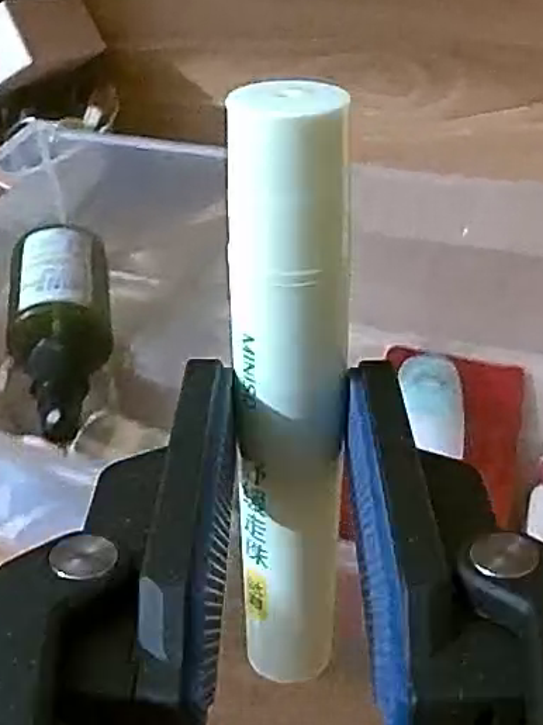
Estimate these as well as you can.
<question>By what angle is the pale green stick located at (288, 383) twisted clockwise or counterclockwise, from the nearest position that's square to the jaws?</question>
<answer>counterclockwise by 1°</answer>
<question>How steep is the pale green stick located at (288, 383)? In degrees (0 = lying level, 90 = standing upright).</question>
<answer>73°</answer>
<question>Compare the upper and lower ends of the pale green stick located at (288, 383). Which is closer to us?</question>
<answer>the upper end</answer>
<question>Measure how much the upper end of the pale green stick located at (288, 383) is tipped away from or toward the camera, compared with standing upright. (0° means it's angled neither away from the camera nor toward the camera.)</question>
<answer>away from the camera by 16°</answer>
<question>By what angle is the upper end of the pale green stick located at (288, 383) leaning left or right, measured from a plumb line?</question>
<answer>right by 8°</answer>
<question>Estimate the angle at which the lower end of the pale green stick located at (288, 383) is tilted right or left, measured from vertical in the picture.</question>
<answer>0°</answer>
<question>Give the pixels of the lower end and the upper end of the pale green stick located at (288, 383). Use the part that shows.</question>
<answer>(288, 683) and (287, 80)</answer>
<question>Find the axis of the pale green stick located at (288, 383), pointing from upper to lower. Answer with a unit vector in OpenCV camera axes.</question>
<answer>x=0.01, y=0.89, z=0.46</answer>
